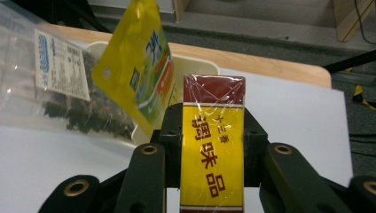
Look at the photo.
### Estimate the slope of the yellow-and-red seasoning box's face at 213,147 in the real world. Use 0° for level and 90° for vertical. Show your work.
Normal (right, down, forward): [-0.02, -0.14, -0.99]
Up: [-0.08, -0.54, -0.84]
Result: 25 degrees

